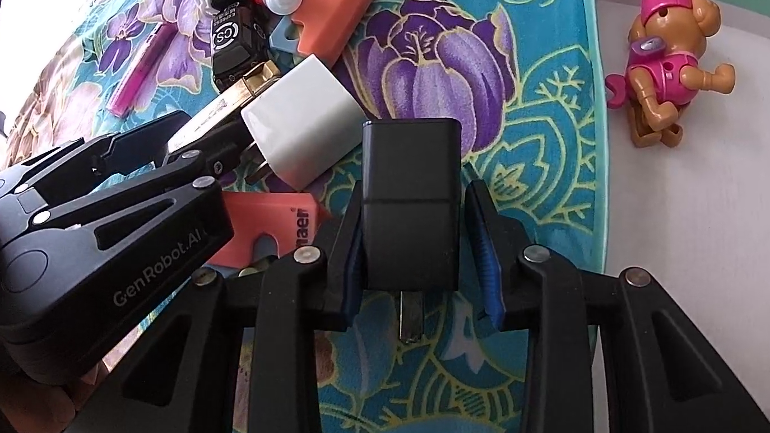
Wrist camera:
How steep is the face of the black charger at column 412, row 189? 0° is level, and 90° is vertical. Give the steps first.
Normal (right, down, forward): [-0.22, -0.05, -0.97]
Up: [-0.22, -0.19, -0.96]
Result: 8°
